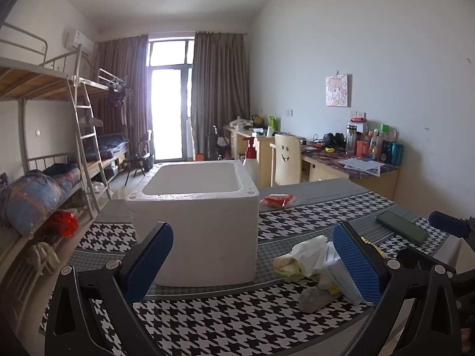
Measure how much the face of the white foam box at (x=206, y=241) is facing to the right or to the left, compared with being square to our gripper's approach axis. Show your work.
Normal (right, down, forward): (0.13, 0.33, -0.93)
Fingers: (0.06, -0.32, 0.95)
Result: 11 degrees right
